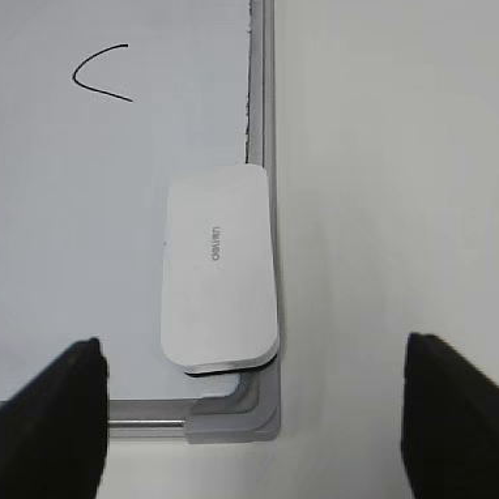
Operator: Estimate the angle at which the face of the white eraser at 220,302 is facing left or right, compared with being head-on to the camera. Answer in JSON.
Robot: {"direction": "left", "degrees": 10}
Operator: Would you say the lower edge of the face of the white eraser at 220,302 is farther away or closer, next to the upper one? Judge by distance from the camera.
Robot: closer
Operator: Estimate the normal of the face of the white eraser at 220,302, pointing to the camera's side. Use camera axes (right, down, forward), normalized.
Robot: (-0.12, -0.58, -0.81)
